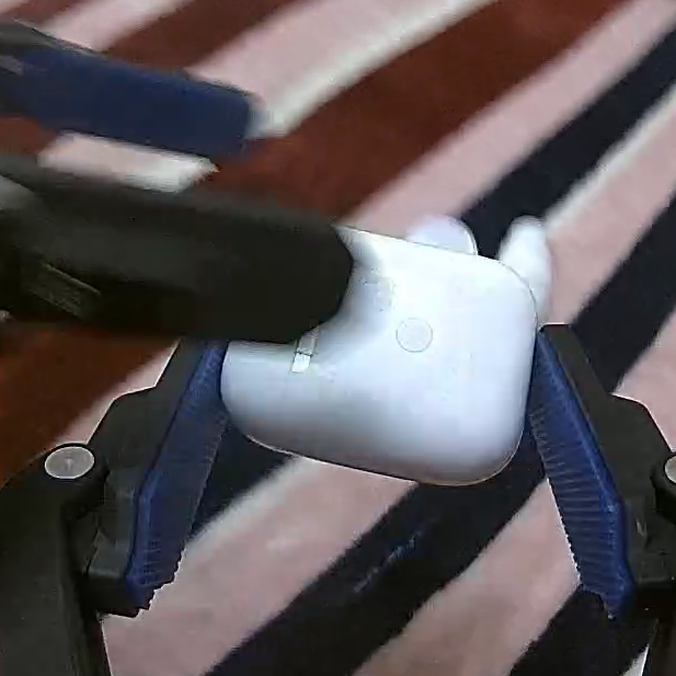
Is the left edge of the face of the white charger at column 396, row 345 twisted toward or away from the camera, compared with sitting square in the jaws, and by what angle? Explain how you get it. Normal (right, down, forward): (-0.11, -0.41, -0.91)
Line between the fingertips: (1.00, 0.01, -0.04)
Result: Away from the camera by 4°
